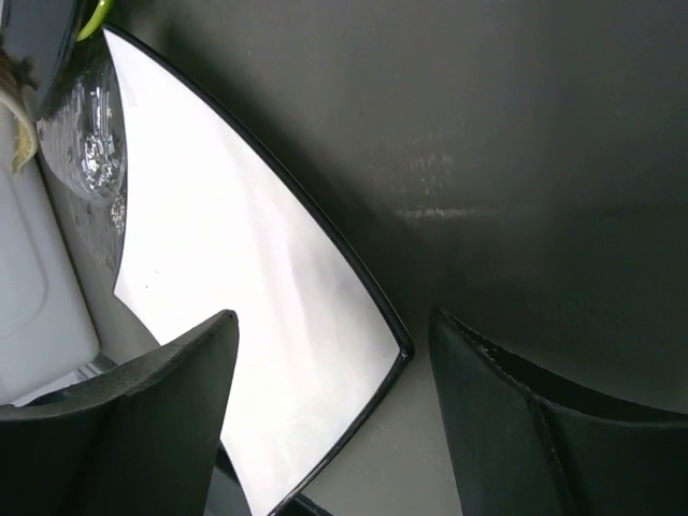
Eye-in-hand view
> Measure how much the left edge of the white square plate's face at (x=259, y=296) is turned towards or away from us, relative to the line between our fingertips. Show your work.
Normal (right, down, forward): x=-0.68, y=0.30, z=-0.67
Line between the fingertips: x=1.00, y=0.01, z=0.01
Result: away from us by 44°
